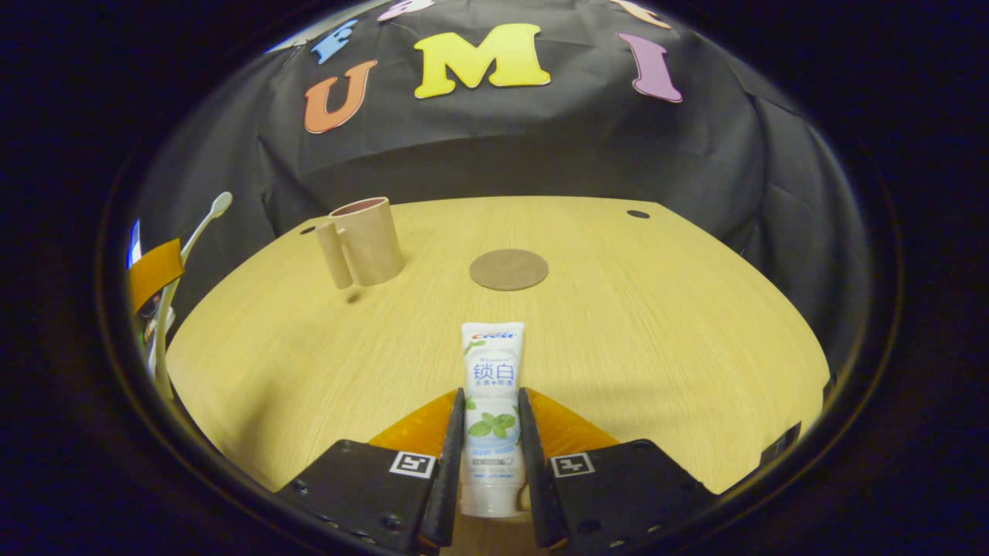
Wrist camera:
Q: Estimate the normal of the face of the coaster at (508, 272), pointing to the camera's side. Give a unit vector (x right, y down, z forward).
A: x=-0.06, y=-0.82, z=-0.57
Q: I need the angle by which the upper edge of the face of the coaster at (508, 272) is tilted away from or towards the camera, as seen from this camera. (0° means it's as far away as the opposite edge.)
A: 57 degrees away
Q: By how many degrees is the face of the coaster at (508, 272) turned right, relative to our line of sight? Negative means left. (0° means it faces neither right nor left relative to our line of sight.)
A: -2
